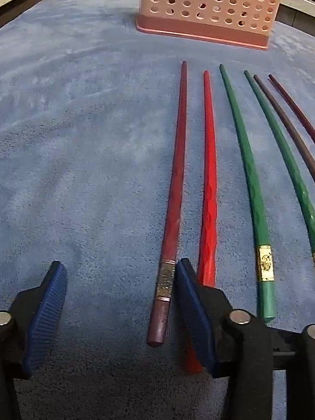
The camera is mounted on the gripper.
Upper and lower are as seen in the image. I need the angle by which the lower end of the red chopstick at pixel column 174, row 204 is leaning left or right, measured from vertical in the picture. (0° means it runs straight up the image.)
Left by 6°.
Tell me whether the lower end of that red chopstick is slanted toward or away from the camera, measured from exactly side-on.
Toward.
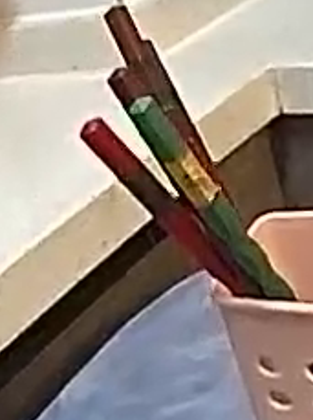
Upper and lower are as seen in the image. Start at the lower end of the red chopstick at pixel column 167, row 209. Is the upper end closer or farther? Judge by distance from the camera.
Closer.
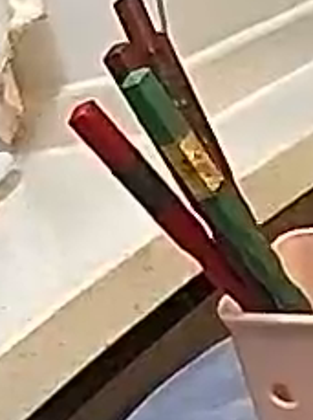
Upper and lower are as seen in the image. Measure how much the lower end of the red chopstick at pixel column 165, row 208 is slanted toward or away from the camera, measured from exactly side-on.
Away by 23°.
